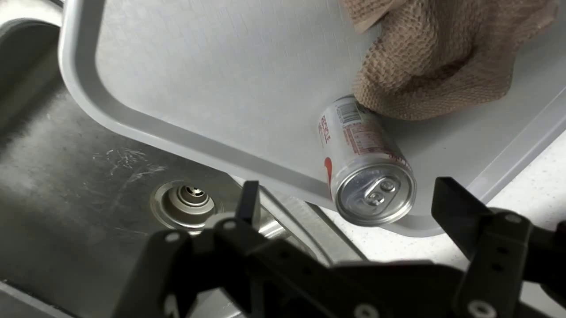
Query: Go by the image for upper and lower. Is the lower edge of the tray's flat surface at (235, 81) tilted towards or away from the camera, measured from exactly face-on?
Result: away from the camera
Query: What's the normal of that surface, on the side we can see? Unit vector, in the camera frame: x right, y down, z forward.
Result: (0.01, 0.54, -0.84)
